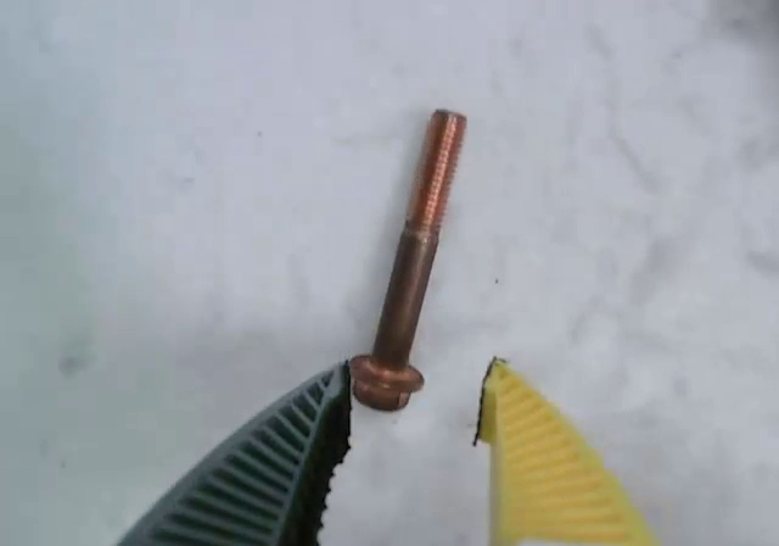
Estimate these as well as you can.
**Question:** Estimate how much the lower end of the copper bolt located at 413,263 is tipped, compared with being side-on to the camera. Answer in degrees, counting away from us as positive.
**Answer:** 7

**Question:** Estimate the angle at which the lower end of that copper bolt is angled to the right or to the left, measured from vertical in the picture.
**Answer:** To the left by 14°

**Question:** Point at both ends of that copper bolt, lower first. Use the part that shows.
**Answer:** 376,408 and 452,112

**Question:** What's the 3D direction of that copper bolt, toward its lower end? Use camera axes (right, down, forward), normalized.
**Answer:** [-0.24, 0.96, 0.13]

